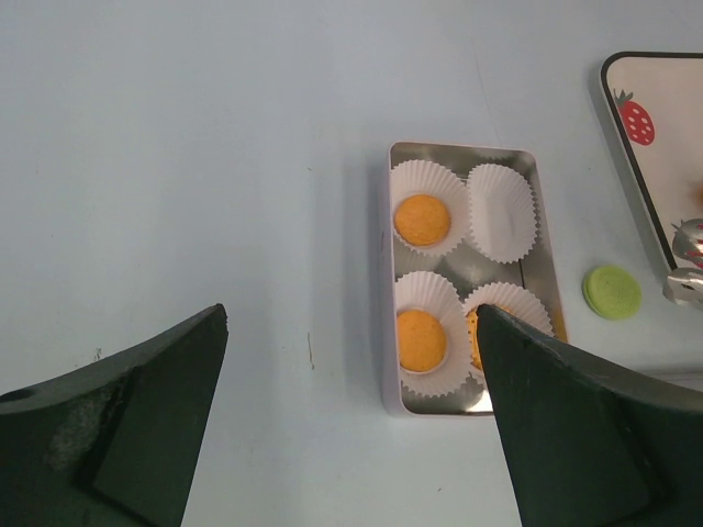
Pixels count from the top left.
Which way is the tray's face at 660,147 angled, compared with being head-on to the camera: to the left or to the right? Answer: Right.
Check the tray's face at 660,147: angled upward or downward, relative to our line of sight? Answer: Up.
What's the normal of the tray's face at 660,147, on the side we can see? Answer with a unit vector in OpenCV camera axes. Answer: [0.13, -0.35, -0.93]
